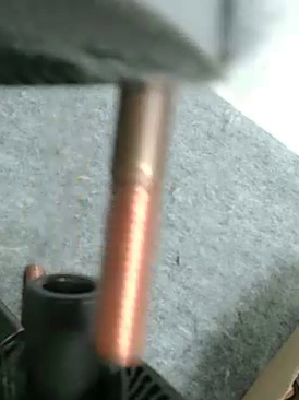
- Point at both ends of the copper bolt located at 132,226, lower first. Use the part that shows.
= 114,364 and 151,81
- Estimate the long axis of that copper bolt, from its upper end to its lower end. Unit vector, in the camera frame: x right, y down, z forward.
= x=-0.12, y=0.99, z=-0.11
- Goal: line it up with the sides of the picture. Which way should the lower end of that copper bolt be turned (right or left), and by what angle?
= Turn it 7° right.
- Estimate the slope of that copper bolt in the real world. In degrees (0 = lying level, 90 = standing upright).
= 41°.
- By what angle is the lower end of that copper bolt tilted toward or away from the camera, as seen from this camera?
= 3° toward.
